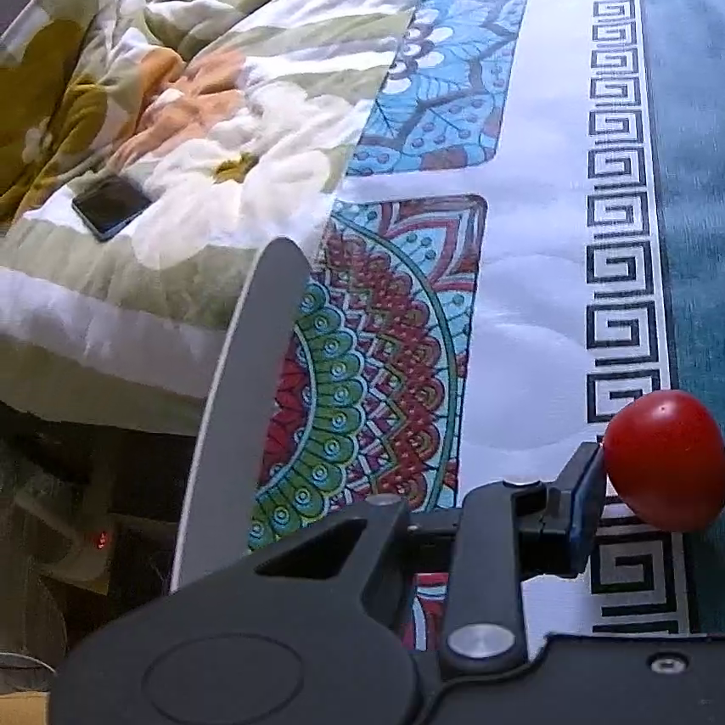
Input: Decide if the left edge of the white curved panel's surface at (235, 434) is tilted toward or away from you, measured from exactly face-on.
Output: toward me
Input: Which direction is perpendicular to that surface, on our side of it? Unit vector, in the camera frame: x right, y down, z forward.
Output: (0.91, -0.02, -0.42)
